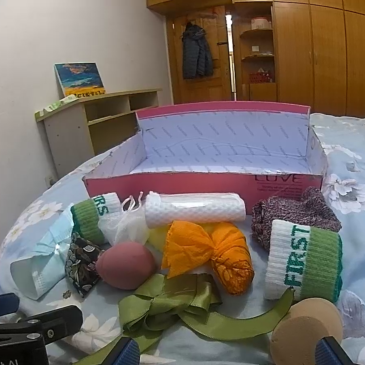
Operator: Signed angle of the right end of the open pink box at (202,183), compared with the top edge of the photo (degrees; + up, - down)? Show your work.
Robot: Ends: right (320,193); left (84,187)
Result: -2
